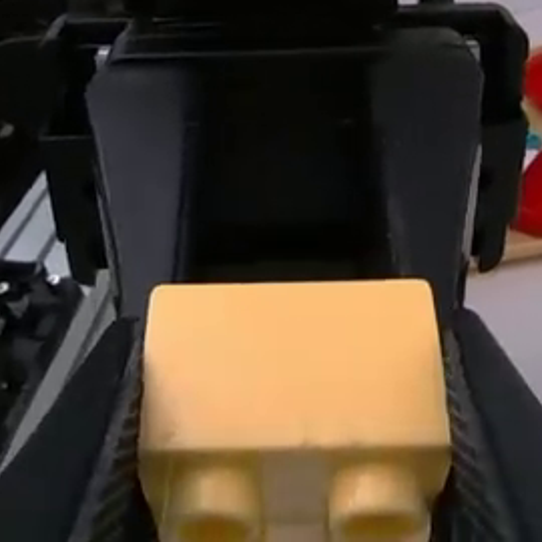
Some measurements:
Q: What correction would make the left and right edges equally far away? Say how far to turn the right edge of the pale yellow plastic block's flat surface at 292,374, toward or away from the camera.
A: Turn it away from the camera by 2°.
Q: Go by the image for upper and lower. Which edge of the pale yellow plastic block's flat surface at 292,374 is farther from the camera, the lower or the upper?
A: Upper.
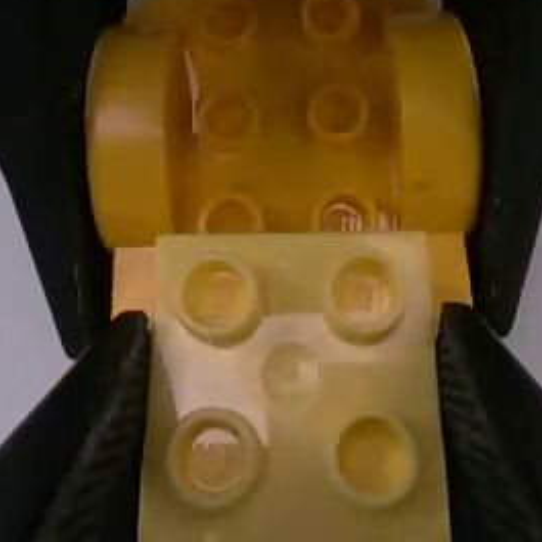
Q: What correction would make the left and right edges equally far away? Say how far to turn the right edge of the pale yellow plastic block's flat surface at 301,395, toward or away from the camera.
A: Turn it away from the camera by 1°.
